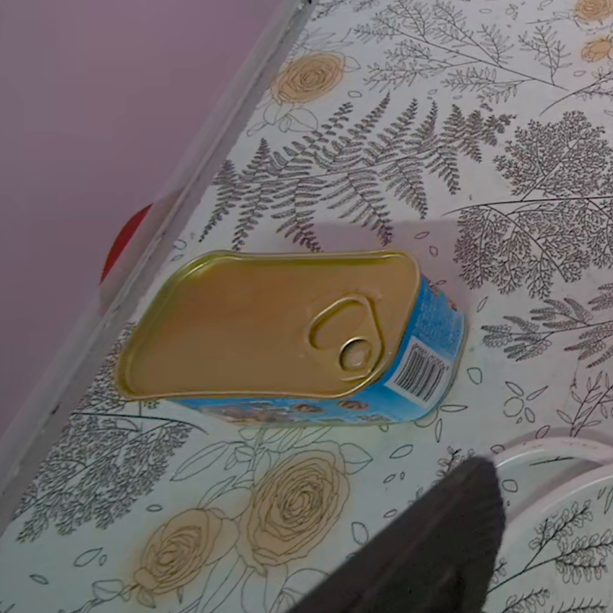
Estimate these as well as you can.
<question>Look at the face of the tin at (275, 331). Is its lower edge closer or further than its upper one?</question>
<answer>Closer.</answer>
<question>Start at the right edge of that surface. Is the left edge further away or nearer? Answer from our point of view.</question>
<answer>Further away.</answer>
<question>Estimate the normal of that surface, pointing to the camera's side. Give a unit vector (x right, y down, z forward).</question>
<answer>x=-0.52, y=-0.44, z=-0.73</answer>
